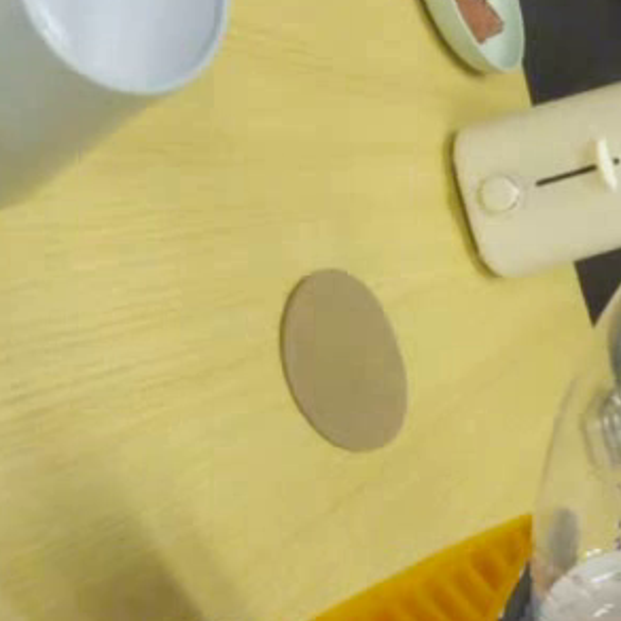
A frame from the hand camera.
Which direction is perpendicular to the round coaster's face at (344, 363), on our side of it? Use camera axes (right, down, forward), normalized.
(0.75, -0.19, -0.64)

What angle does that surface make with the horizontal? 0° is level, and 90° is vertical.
0°.

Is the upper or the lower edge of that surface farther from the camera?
The upper edge.

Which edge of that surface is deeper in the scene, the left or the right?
The right edge.

